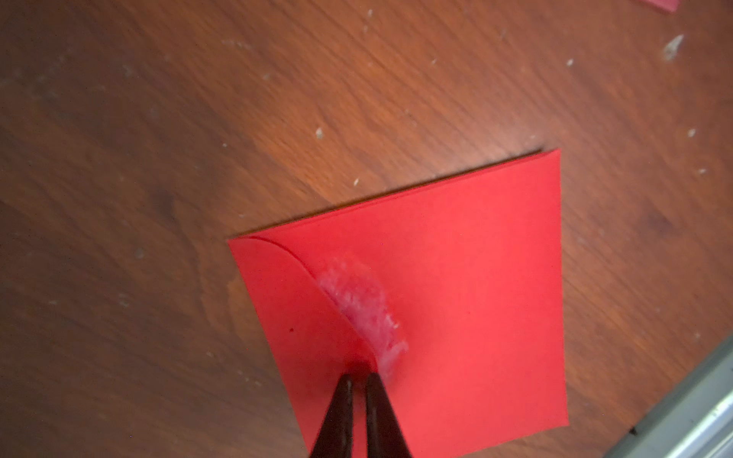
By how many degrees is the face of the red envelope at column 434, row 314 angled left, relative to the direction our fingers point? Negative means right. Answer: -5
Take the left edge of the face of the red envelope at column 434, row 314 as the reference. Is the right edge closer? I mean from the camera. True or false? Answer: False.
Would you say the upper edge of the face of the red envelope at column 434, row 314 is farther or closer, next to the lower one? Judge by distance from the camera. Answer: Closer.
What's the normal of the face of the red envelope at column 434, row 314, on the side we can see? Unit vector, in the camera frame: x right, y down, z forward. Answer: [0.11, 0.19, -0.98]
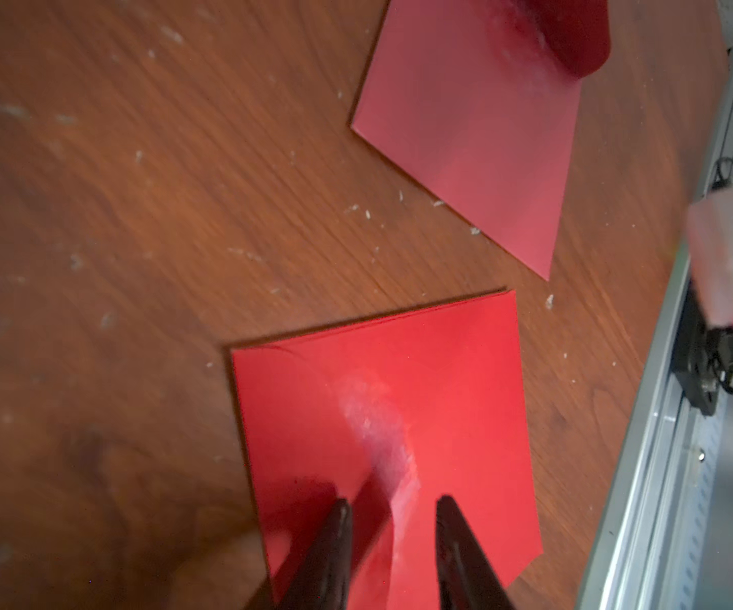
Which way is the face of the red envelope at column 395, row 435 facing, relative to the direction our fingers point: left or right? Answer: Right.
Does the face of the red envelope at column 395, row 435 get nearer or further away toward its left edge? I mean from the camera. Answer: Nearer.
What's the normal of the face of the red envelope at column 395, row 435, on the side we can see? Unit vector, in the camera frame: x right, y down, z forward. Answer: [0.50, -0.05, -0.86]
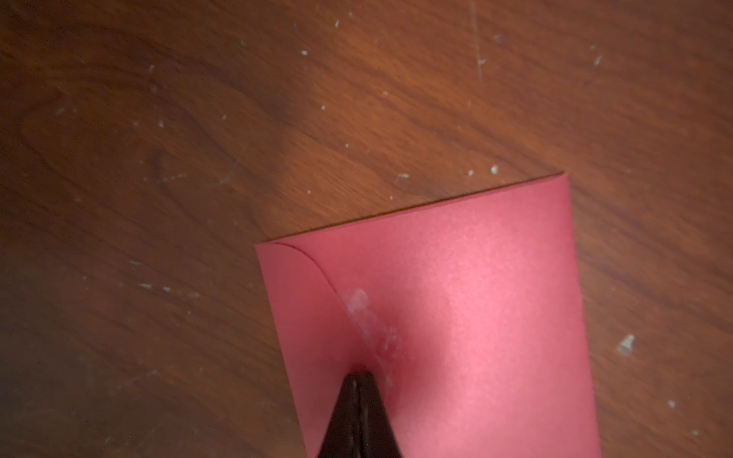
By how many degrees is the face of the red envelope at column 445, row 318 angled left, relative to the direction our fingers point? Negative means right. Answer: 3
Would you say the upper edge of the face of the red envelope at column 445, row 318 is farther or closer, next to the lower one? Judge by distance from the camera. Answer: Closer.
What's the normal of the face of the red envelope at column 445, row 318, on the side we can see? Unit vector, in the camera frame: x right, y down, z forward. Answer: [-0.02, 0.08, -1.00]
